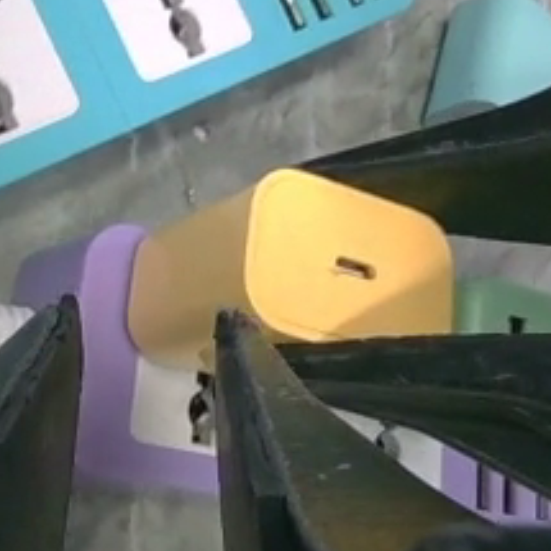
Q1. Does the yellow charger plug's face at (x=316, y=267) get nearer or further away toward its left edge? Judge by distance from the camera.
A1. nearer

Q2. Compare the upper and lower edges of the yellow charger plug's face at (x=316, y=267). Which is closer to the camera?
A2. lower

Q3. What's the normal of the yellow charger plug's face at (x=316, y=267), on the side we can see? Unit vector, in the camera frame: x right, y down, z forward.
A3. [0.55, -0.16, -0.82]

